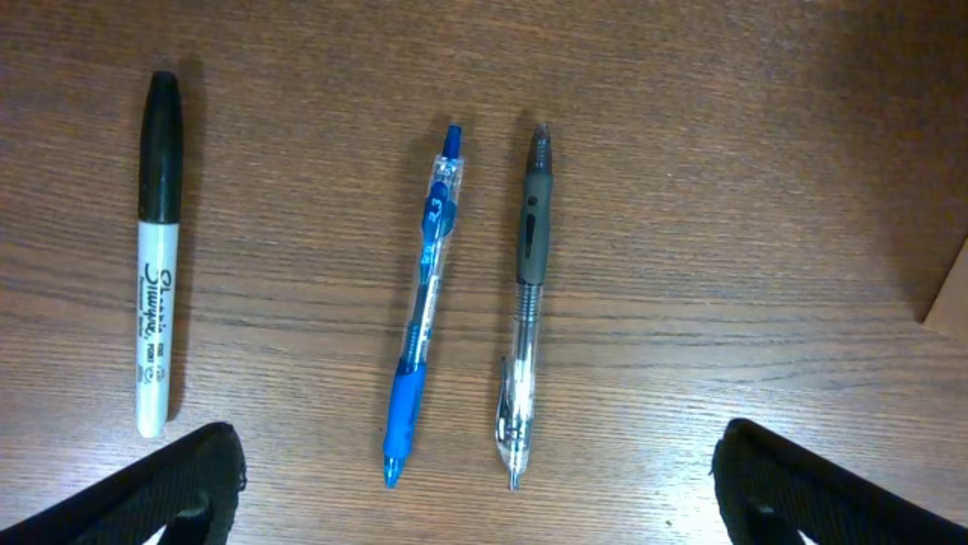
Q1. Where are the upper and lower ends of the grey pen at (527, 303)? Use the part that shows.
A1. (544, 123) and (508, 489)

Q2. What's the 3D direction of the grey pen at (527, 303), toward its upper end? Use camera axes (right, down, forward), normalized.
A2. x=0.07, y=-0.97, z=-0.24

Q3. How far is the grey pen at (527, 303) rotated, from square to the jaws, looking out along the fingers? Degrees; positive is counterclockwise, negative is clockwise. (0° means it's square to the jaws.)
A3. -4

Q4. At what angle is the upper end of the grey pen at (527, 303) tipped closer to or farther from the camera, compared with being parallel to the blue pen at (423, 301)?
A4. 2 degrees closer to the camera

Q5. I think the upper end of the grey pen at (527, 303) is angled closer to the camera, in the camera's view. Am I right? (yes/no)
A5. yes

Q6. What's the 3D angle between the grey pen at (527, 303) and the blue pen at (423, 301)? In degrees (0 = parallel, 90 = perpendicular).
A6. 7 degrees

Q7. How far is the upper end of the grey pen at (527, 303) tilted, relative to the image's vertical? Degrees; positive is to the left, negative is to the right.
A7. -6

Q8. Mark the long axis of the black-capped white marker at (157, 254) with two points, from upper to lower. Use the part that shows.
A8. (163, 71) and (152, 435)

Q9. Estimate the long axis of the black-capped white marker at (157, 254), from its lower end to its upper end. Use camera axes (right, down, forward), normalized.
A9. x=0.17, y=-0.96, z=-0.21

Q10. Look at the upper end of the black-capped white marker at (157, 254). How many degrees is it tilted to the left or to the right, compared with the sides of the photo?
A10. 2 degrees to the right

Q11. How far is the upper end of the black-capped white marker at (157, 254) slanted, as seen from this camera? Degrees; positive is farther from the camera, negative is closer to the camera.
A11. -15

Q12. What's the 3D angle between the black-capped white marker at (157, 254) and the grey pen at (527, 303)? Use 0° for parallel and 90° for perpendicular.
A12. 6 degrees

